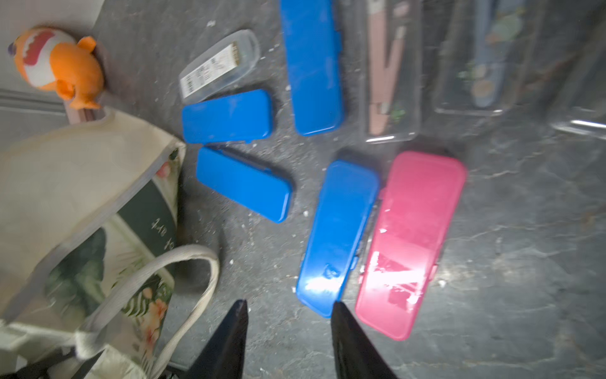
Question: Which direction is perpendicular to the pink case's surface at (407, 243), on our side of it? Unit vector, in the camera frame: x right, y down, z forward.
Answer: (-0.55, 0.12, -0.83)

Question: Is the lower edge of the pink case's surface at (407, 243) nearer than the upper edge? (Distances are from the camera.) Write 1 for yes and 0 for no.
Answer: 0

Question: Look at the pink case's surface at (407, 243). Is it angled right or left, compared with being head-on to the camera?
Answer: Left

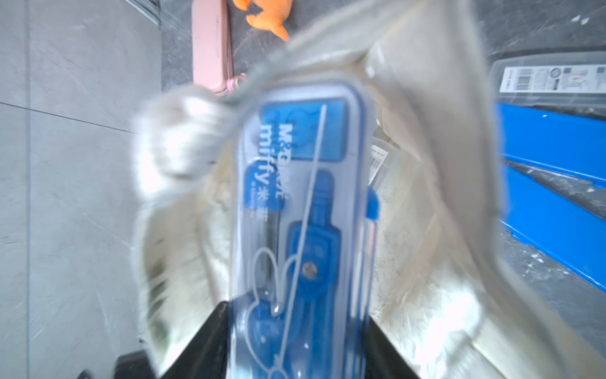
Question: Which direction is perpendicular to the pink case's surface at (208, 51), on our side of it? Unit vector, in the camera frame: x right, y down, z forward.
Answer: (-0.36, 0.01, -0.93)

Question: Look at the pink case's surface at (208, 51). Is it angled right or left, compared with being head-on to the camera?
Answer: Left

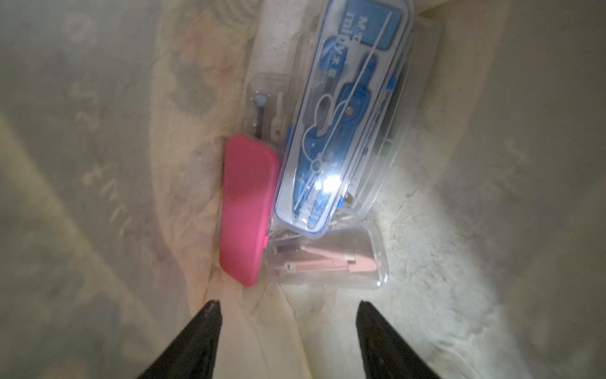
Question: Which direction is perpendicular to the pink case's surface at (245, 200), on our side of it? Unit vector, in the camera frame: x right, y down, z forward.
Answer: (-0.42, 0.33, -0.85)

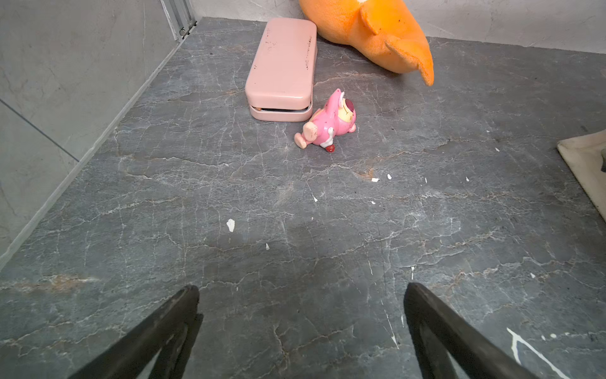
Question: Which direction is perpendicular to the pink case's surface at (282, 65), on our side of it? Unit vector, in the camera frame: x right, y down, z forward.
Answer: (0.01, -0.52, -0.85)

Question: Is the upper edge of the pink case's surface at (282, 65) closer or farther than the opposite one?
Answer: Farther

